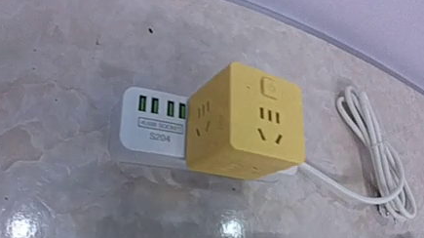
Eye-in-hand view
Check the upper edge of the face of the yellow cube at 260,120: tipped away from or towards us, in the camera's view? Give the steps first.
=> Normal (right, down, forward): [0.48, -0.31, -0.82]
Result: Away
